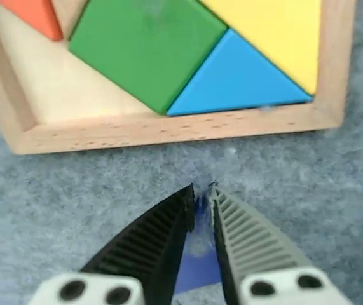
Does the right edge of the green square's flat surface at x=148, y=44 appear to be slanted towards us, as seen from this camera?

yes

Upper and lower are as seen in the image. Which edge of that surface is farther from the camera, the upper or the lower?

the lower edge

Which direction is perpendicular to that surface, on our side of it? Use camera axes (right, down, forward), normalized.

(-0.14, 0.48, -0.86)

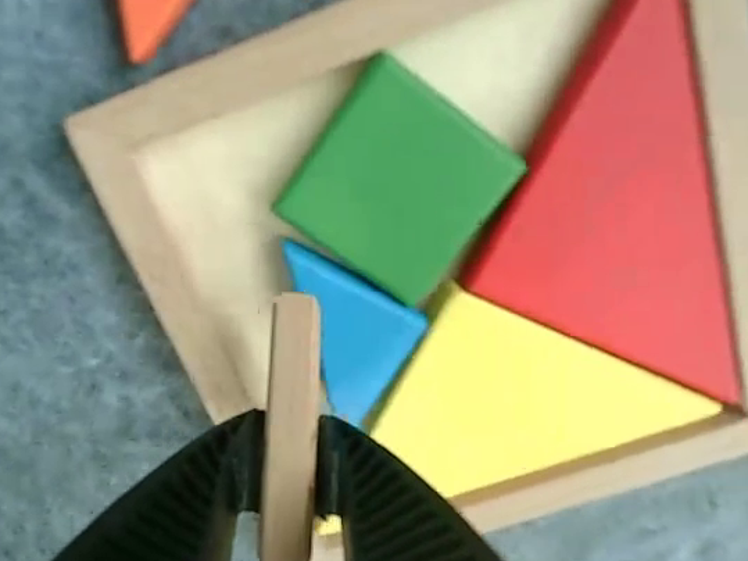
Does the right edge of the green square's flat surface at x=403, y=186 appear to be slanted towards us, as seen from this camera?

no

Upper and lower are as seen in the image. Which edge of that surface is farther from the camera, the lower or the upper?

the lower edge

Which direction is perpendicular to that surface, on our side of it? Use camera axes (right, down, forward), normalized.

(0.11, 0.33, -0.94)

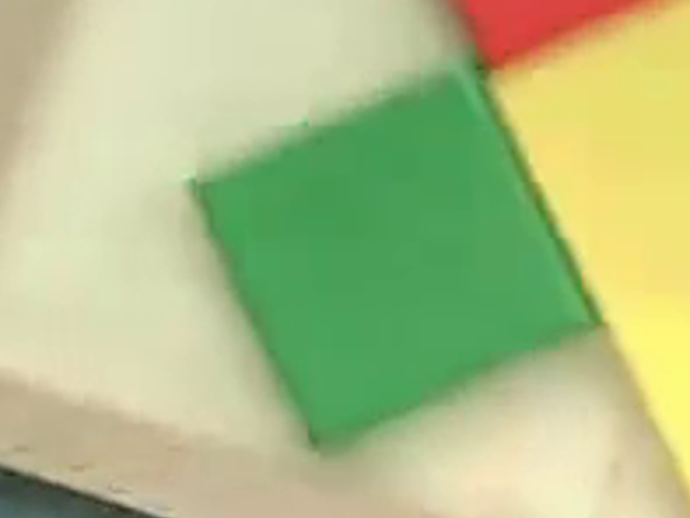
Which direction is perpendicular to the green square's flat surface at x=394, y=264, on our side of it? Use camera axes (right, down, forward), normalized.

(-0.34, -0.07, -0.94)

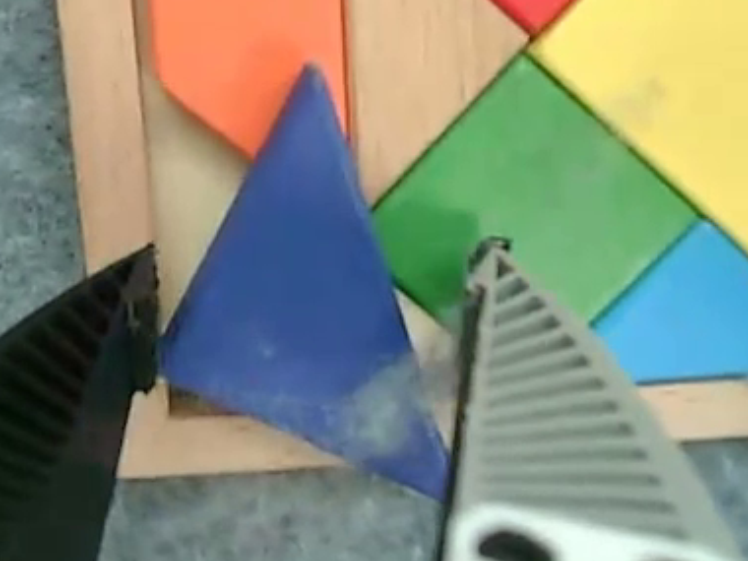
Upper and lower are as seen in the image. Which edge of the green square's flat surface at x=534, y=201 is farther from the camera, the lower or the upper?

the lower edge

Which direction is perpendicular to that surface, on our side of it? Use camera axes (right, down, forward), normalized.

(0.20, 0.36, -0.91)

